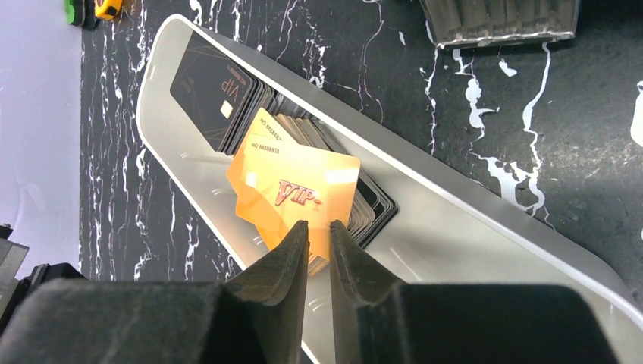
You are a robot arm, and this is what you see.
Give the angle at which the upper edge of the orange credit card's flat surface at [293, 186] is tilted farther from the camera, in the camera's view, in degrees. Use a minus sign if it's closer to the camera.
1
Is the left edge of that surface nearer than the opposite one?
No.
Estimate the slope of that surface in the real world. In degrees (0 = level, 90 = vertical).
2 degrees.
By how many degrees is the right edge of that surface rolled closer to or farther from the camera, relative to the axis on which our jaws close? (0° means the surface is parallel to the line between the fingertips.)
Closer by 37 degrees.
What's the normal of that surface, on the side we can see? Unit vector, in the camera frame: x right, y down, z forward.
(-0.59, -0.03, -0.80)
